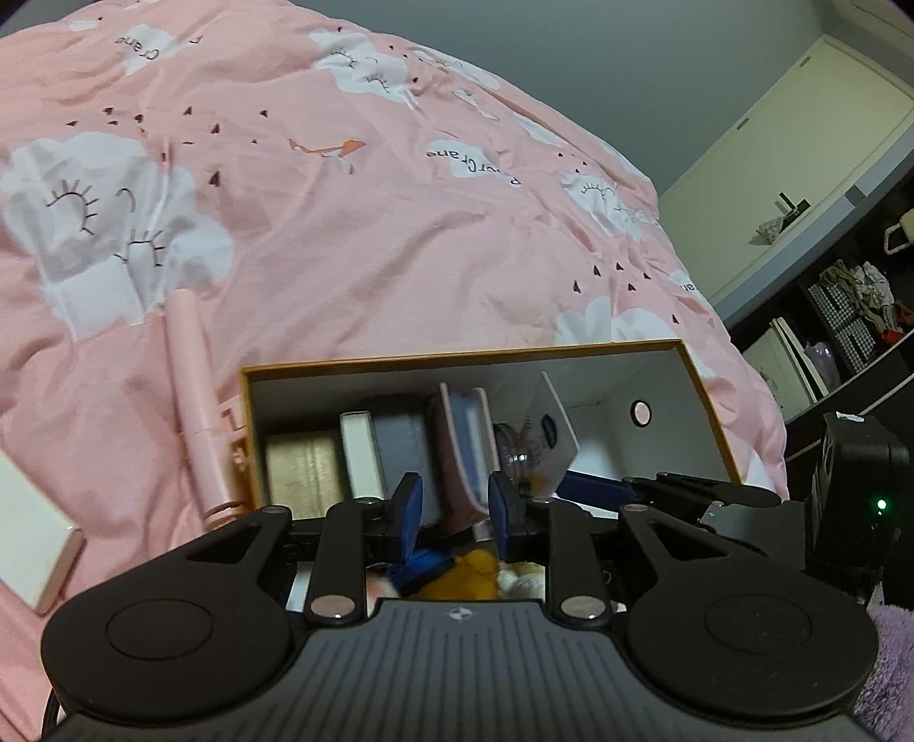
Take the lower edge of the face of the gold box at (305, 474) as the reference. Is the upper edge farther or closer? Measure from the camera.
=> Farther
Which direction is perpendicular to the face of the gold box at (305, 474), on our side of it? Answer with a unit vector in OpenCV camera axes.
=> x=0.26, y=-0.45, z=-0.86
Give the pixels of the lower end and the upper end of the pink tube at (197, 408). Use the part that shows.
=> (228, 524) and (179, 289)
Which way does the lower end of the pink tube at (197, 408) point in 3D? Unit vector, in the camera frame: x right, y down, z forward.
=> x=0.46, y=0.79, z=-0.39
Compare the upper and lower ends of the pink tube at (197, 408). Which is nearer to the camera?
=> Lower
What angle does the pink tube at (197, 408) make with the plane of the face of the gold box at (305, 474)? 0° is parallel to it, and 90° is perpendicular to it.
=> 6 deg
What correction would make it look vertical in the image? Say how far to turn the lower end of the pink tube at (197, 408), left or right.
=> Turn it 12 deg left
